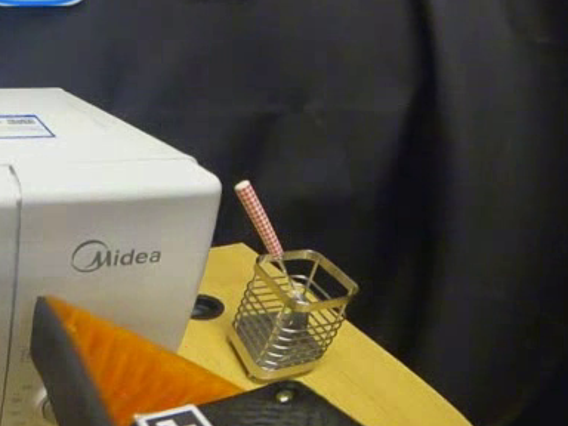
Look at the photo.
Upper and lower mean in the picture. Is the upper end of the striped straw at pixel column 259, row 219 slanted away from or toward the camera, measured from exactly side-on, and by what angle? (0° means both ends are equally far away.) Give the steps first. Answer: Ends: upper column 240, row 182; lower column 277, row 258
Axis, lower to upper (right, down, forward): [-0.38, -0.80, -0.47]
Result: toward the camera by 27°
